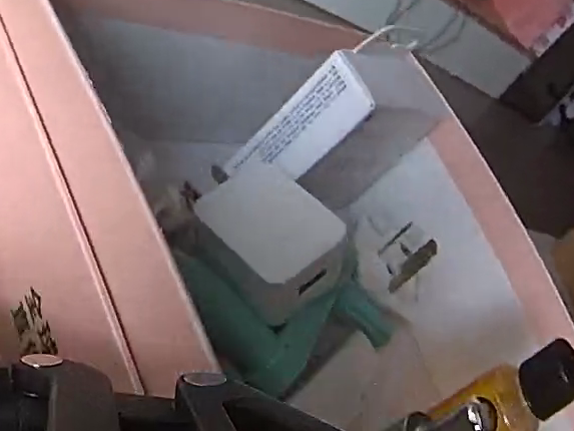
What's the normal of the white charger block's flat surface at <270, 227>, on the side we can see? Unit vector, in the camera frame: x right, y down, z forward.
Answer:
[0.11, -0.66, -0.75]
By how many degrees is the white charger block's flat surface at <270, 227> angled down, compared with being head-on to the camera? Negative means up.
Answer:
-40
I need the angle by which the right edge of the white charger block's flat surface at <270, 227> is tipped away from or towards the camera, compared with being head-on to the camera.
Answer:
7° away from the camera.
